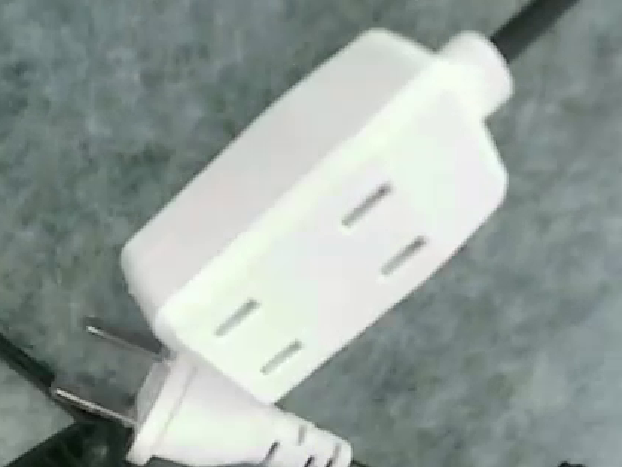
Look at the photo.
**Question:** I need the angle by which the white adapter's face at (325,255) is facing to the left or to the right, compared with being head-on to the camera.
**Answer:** Right by 18 degrees.

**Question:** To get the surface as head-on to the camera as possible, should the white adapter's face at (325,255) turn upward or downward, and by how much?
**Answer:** Turn it up by 22 degrees.

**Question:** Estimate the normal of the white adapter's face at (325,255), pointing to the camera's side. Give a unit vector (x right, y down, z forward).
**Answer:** [0.28, 0.34, -0.90]

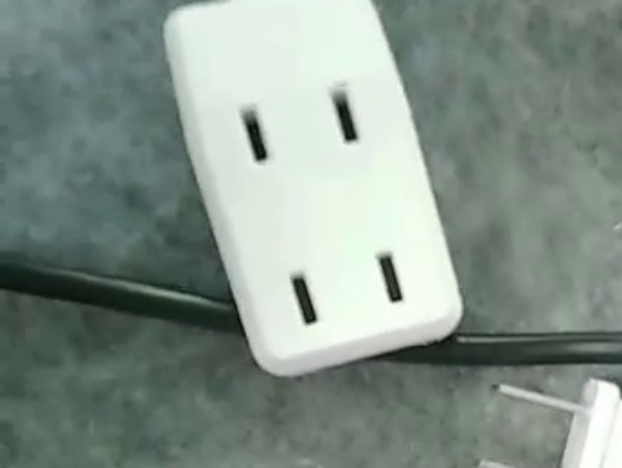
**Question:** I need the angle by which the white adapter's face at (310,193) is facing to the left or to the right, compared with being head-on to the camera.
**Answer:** Left by 8 degrees.

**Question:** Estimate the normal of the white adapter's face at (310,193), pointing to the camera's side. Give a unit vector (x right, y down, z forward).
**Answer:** [-0.13, -0.16, -0.98]

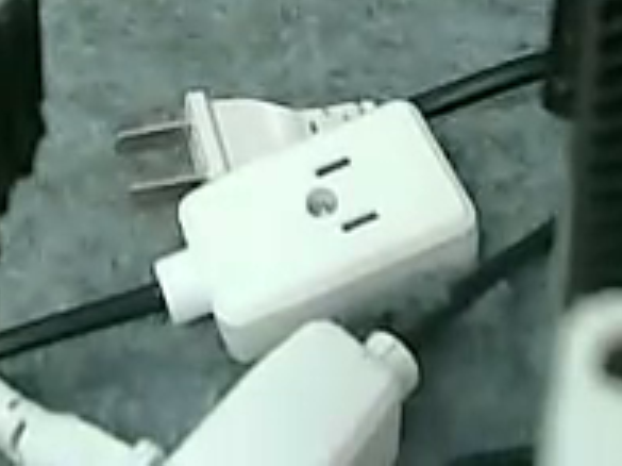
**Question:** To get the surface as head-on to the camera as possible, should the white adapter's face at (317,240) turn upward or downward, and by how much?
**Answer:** Turn it down by 29 degrees.

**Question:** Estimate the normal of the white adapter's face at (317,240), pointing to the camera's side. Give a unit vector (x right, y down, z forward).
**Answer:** [-0.12, -0.48, -0.87]

